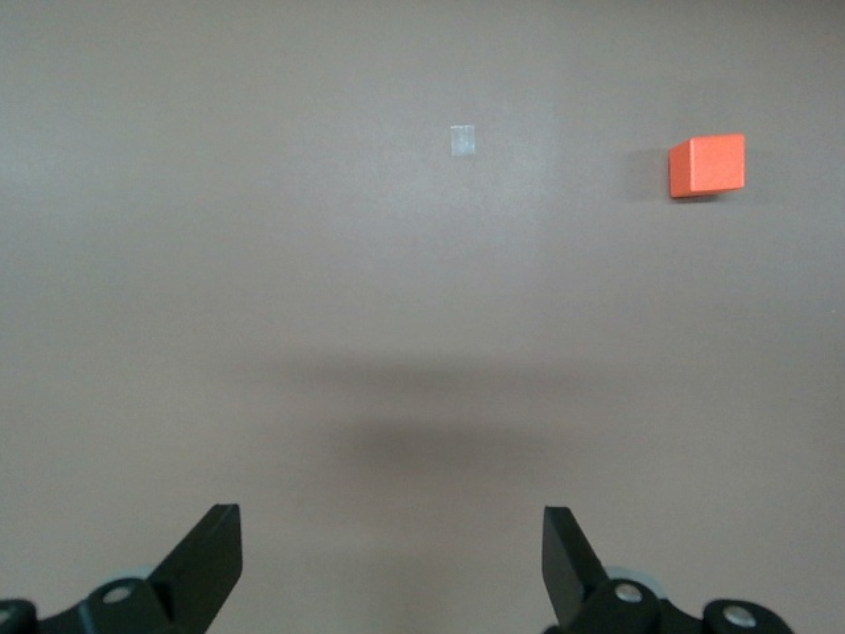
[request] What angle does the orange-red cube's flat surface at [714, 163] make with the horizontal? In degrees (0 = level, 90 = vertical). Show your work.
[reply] Normal (right, down, forward): x=-0.19, y=0.15, z=-0.97
Up: x=-0.06, y=0.11, z=-0.99
Result: 8°.
